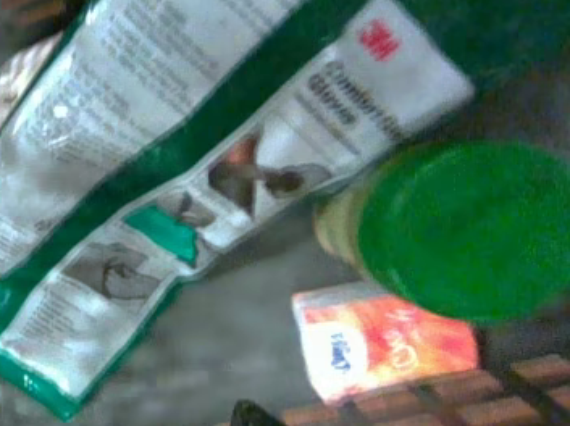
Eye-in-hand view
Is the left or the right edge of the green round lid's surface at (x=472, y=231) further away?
the right edge
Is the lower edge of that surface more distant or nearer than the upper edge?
more distant
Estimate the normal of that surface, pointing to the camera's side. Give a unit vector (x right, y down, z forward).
x=0.17, y=0.12, z=-0.98
